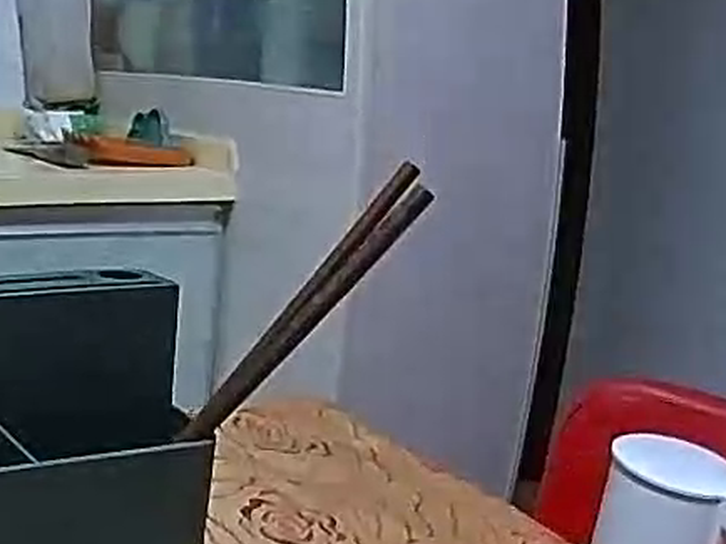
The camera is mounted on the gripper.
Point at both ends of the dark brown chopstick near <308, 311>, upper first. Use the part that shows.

<426, 180> and <185, 440>

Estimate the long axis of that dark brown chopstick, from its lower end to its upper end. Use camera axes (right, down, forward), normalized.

[0.69, -0.73, 0.02]

